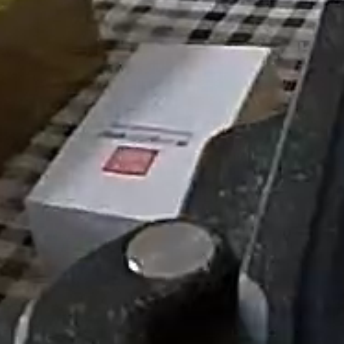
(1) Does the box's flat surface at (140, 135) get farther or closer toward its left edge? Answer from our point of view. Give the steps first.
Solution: Normal (right, down, forward): [-0.17, -0.78, -0.60]
Result: Farther
